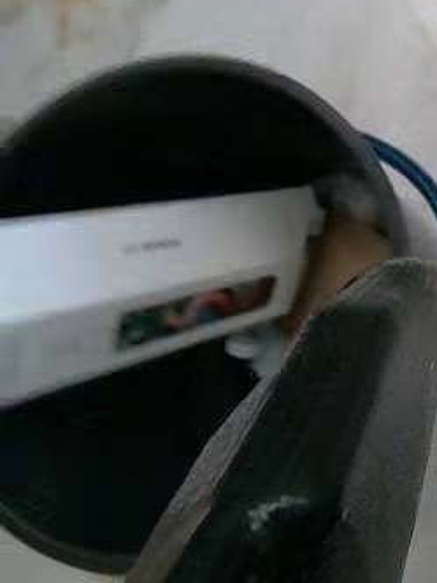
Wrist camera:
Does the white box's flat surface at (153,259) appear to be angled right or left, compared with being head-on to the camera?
right

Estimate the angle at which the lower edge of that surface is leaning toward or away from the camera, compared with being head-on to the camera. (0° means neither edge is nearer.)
6° toward the camera

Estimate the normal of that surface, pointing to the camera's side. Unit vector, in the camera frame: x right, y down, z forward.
x=0.52, y=-0.06, z=-0.85

